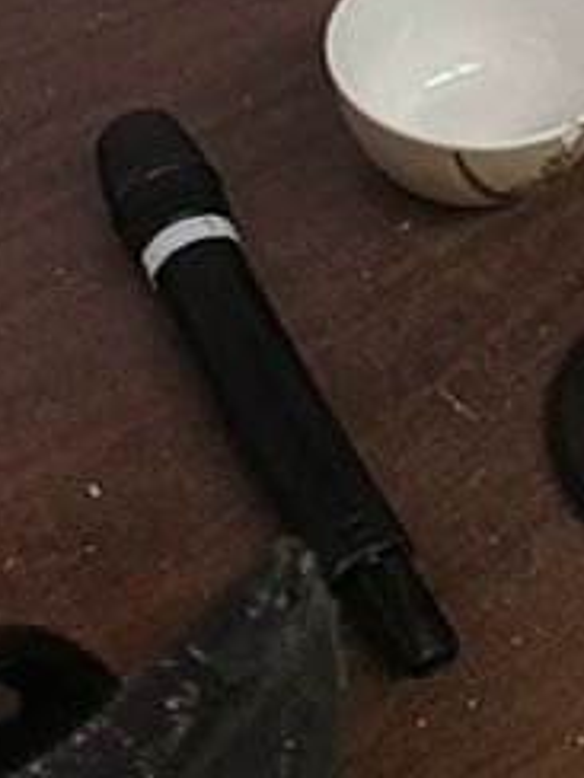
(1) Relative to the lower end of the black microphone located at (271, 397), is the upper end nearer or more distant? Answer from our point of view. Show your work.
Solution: Ends: upper (127, 114); lower (439, 668)
Axis, lower to upper (right, down, forward): (-0.44, -0.79, 0.43)
Result: More distant
